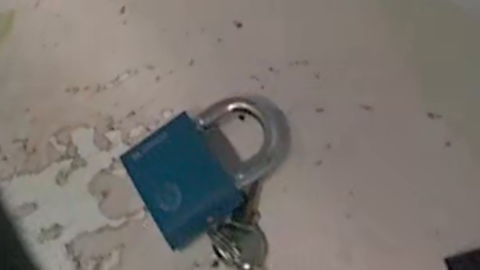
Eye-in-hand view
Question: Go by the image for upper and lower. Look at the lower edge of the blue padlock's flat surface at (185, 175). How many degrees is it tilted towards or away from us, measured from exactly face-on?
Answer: 33° towards us.

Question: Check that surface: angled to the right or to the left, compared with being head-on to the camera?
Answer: To the left.

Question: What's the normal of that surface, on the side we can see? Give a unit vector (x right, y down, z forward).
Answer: (-0.27, -0.53, -0.80)

